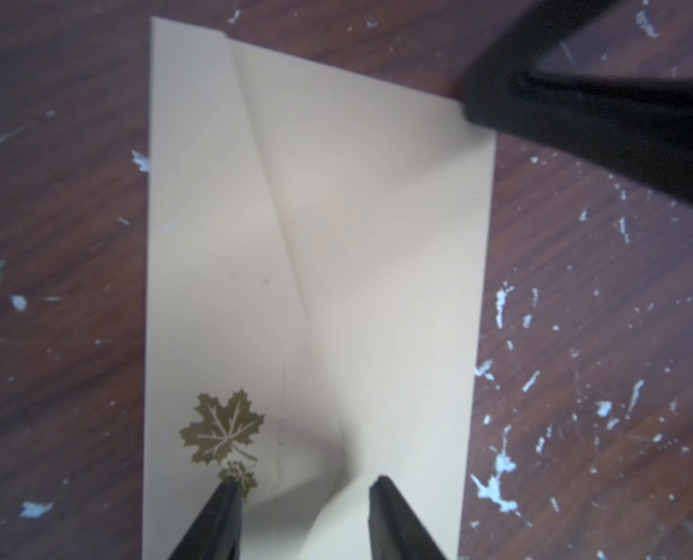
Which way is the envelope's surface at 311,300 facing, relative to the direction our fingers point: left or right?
Right

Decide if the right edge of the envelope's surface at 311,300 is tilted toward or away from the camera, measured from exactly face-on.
Away from the camera

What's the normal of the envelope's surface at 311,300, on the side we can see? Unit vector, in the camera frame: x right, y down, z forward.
x=0.37, y=0.04, z=-0.93

